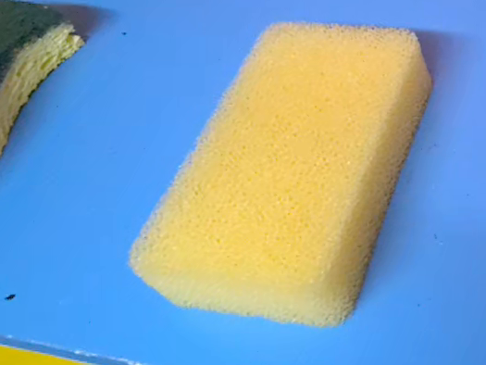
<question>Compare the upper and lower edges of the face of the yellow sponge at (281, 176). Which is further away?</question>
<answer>the upper edge</answer>
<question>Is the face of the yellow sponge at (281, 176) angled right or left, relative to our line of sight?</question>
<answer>left</answer>
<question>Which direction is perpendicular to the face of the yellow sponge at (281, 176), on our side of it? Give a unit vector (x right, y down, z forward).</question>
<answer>x=-0.42, y=-0.56, z=-0.71</answer>
